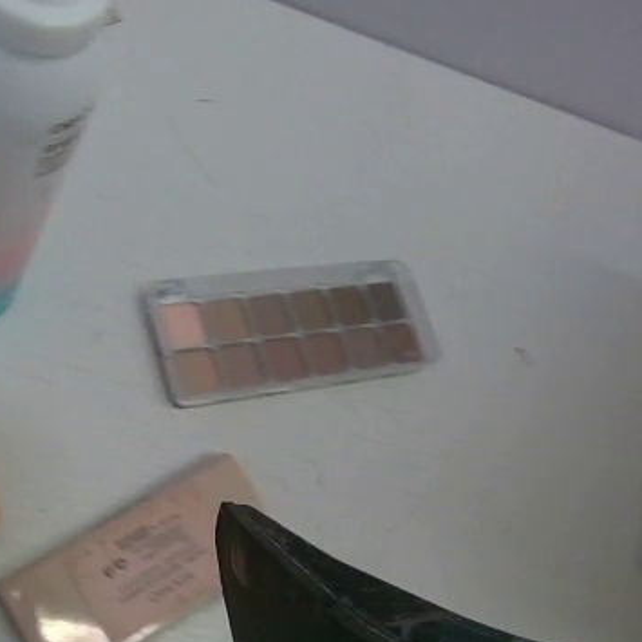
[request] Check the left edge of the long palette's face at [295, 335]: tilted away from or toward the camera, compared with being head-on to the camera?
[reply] Toward the camera
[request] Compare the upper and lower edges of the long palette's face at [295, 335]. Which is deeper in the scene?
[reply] The upper edge
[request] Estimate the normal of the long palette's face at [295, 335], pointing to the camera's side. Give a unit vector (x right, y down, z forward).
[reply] [0.54, -0.42, -0.73]
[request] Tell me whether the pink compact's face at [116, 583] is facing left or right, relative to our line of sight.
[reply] Right
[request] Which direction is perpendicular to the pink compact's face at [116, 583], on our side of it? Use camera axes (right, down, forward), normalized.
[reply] [0.54, -0.42, -0.73]
